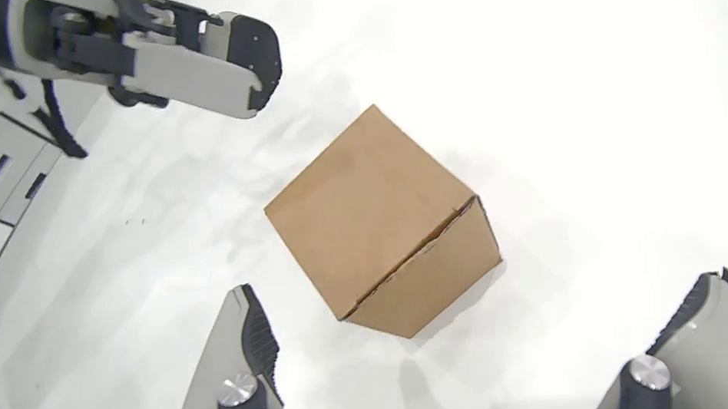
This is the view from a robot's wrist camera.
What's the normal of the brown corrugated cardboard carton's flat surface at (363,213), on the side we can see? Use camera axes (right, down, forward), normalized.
[-0.48, -0.39, -0.79]
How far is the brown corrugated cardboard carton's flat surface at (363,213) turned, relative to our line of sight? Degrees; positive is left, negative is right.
31
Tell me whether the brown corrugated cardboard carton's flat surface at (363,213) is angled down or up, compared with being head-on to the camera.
up
